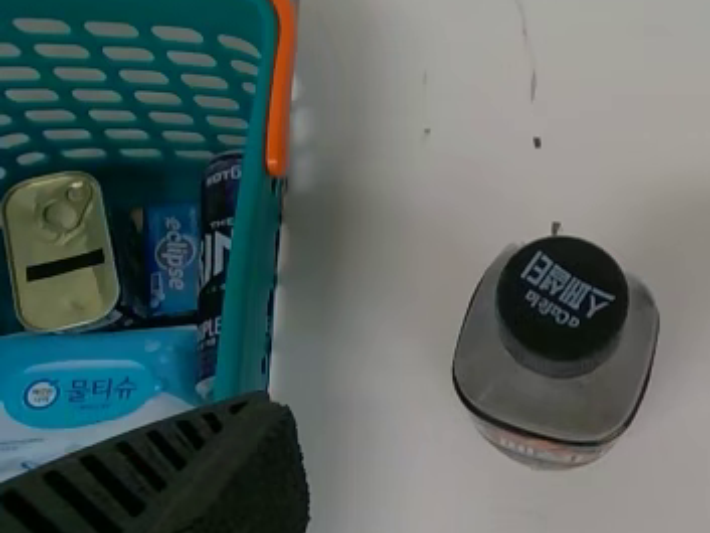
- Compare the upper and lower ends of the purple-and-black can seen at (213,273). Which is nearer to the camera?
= Lower
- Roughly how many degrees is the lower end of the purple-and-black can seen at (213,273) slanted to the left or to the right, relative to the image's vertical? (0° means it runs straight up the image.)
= 4 degrees left
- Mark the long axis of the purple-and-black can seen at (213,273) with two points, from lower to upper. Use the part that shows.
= (205,395) and (222,149)
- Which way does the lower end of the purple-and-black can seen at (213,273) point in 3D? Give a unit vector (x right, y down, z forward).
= (-0.02, 0.90, -0.44)
